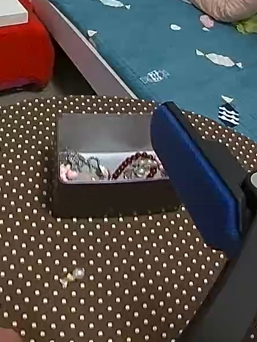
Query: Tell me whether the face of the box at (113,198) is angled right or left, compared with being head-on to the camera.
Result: right
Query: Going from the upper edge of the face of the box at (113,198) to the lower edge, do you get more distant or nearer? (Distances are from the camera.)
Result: more distant
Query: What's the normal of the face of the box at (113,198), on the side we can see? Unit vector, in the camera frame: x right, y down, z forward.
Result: x=0.18, y=0.79, z=-0.58
